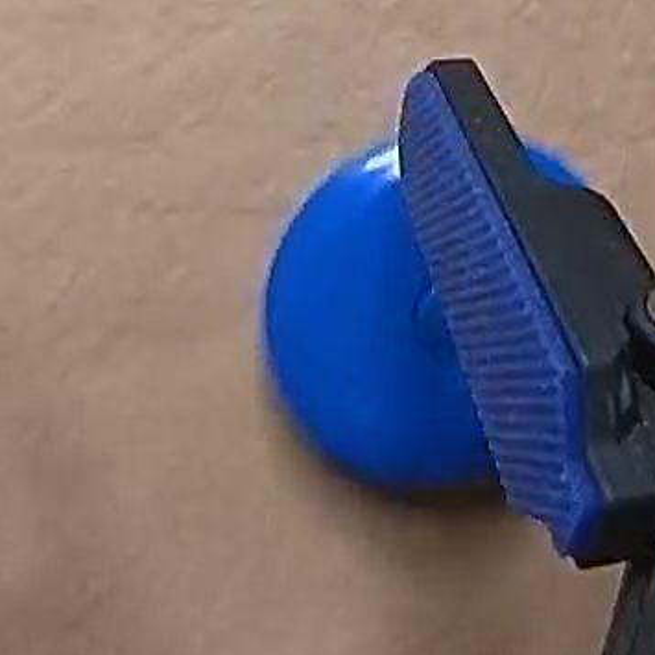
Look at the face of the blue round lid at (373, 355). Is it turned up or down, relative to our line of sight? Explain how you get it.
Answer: Normal (right, down, forward): (-0.03, 0.16, -0.99)
Result: Down
